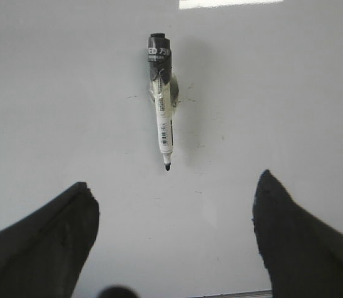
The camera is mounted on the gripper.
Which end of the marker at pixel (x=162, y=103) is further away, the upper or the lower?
The lower end
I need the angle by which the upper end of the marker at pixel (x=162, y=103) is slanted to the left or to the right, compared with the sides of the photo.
To the left by 4°
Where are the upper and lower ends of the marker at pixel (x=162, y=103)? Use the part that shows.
(x=157, y=33) and (x=167, y=170)
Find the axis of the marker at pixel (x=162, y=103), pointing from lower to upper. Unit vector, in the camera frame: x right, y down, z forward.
x=-0.06, y=-0.89, z=-0.45
